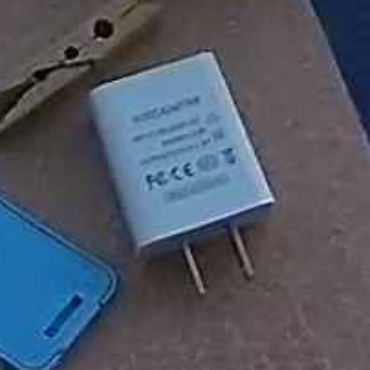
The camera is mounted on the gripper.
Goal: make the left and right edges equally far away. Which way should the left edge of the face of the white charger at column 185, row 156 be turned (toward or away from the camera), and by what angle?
turn it away from the camera by 4°
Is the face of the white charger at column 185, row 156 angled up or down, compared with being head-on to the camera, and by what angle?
up by 17°
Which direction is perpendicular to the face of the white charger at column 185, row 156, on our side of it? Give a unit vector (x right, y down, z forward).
(0.07, -0.27, -0.96)
